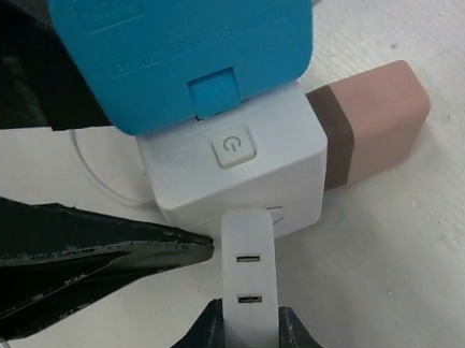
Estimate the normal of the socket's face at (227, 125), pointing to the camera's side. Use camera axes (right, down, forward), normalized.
[-0.17, -0.40, -0.90]
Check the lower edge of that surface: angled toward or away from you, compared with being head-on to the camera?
toward me
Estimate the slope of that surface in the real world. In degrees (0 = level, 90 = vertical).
20°
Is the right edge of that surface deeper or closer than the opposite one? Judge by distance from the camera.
closer
